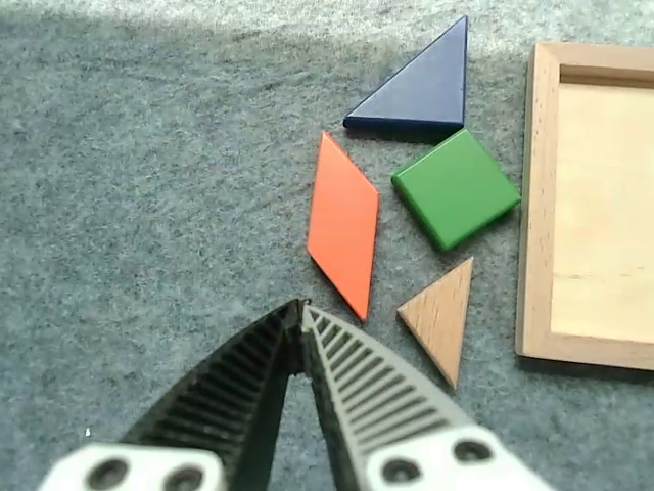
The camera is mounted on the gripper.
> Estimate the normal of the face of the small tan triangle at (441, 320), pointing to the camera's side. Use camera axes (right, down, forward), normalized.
[-0.06, -0.16, -0.99]
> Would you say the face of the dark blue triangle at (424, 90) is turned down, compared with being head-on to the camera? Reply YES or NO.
NO
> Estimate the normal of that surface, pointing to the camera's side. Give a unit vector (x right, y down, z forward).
[-0.07, -0.15, -0.99]
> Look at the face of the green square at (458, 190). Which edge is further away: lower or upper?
the upper edge
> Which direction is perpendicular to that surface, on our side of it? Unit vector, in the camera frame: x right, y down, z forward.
[-0.07, -0.16, -0.99]
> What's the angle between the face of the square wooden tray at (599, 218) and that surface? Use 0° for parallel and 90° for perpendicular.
1 deg
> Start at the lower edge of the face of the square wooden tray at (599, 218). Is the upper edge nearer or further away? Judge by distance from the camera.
further away
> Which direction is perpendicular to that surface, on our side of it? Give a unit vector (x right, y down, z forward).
[-0.06, -0.15, -0.99]
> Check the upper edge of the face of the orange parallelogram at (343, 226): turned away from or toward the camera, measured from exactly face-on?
away from the camera
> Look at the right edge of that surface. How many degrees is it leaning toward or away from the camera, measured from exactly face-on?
3 deg toward the camera
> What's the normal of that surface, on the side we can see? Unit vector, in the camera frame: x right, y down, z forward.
[-0.09, -0.15, -0.98]
